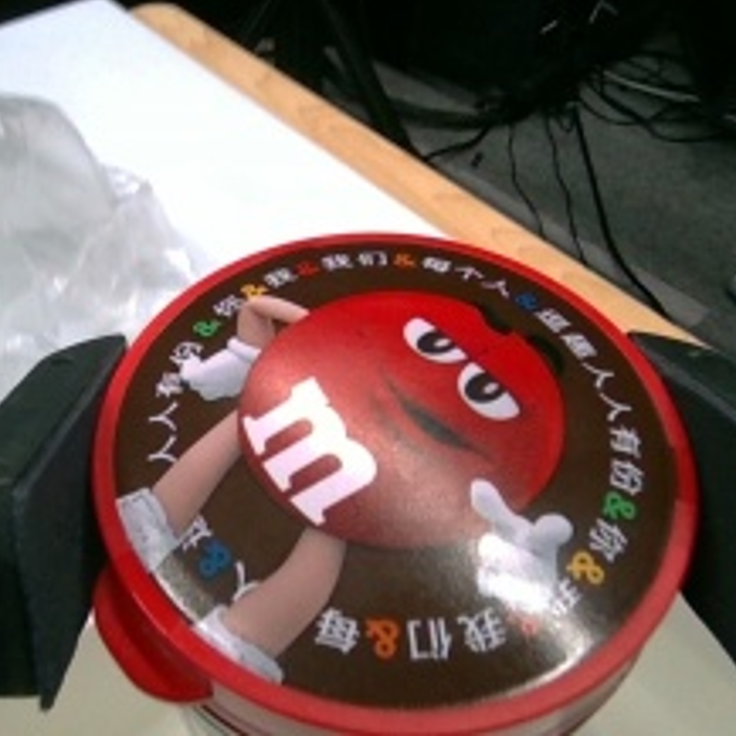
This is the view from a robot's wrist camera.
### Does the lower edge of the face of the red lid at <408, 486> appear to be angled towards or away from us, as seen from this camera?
towards

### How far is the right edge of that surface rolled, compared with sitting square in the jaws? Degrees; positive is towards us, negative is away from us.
1

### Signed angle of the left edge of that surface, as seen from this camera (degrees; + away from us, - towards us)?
-7

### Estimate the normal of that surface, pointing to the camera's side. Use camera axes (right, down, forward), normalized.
x=0.05, y=-0.62, z=-0.78

